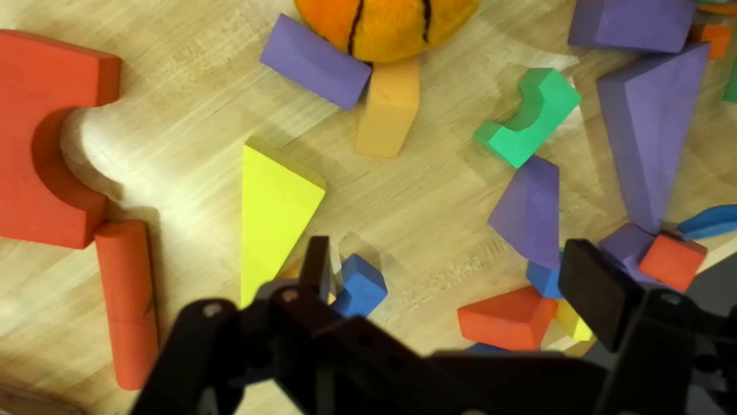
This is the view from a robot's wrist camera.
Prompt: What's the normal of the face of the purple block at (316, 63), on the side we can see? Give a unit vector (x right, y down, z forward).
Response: x=0.01, y=0.43, z=-0.90

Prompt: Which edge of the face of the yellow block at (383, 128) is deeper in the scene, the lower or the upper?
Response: the lower edge

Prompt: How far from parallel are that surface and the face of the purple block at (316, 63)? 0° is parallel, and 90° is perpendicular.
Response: 39 degrees

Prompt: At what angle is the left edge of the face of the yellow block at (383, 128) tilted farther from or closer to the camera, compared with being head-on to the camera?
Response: 8 degrees farther from the camera

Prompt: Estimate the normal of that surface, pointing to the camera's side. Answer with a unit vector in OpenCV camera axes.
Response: x=-0.10, y=0.89, z=-0.44

